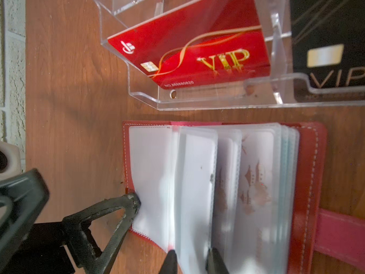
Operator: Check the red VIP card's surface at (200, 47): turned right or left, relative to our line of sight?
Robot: Left.
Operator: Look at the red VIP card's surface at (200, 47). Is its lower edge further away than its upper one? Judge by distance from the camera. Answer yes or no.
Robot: Yes.
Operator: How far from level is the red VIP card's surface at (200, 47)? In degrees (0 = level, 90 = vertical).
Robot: 73 deg.
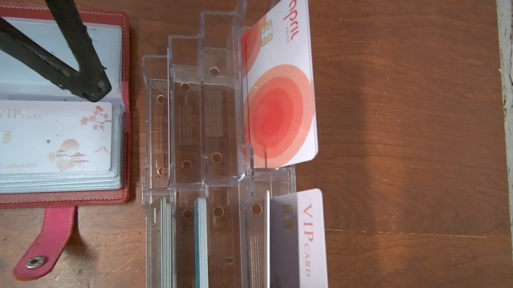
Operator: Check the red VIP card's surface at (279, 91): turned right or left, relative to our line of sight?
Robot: Left.
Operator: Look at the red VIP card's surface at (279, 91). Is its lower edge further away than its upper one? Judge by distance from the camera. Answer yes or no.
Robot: No.
